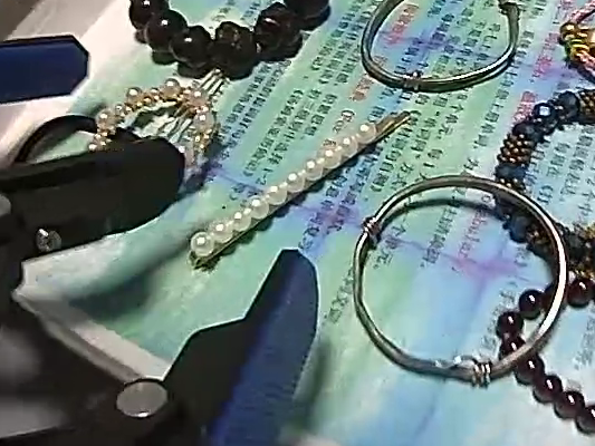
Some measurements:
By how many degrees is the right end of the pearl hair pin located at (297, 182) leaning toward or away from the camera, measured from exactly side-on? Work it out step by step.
Ends: right (405, 107); left (191, 257)
Axis, left to right (right, down, forward): [0.81, -0.58, 0.09]
Result: Away by 7°
